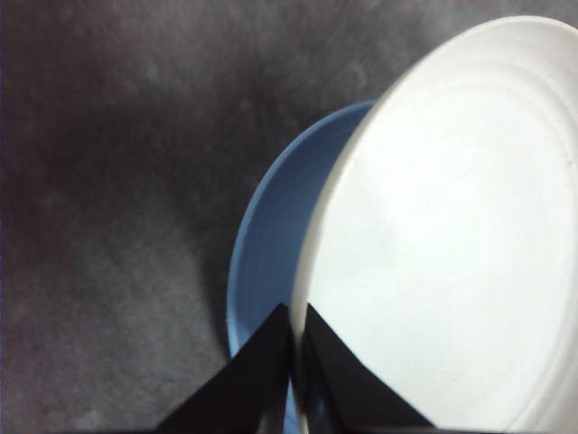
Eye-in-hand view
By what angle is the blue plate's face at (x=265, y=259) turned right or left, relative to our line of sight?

34° right

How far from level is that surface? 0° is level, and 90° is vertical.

14°

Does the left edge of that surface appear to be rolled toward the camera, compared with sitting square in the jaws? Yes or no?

Yes

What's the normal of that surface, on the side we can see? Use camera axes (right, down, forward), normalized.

(0.60, 0.00, -0.80)

